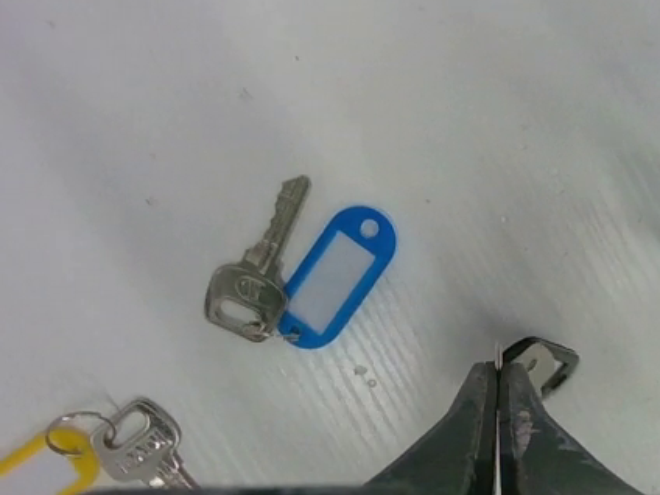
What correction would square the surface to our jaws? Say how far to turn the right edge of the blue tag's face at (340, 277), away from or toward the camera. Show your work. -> Normal (right, down, forward): (-0.23, -0.01, -0.97)
Line between the fingertips: (0.96, -0.02, -0.28)
Result: Turn it toward the camera by 2°.
